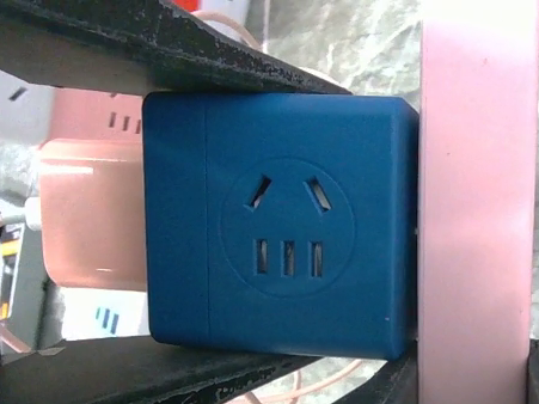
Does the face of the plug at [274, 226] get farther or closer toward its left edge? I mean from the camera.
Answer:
farther
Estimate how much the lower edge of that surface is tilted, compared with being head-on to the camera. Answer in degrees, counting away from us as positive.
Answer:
2
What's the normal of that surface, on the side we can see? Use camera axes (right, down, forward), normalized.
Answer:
[-0.44, -0.01, -0.90]
